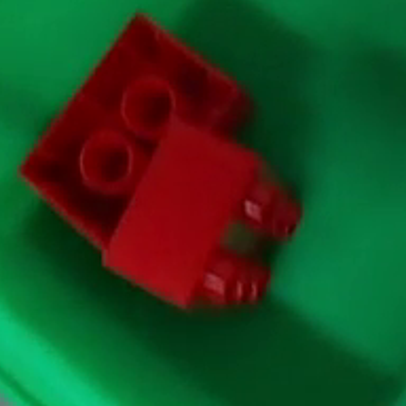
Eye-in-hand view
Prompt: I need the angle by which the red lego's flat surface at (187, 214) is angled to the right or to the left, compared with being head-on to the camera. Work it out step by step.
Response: Normal (right, down, forward): [-0.26, -0.12, -0.96]
Result: To the left by 16°

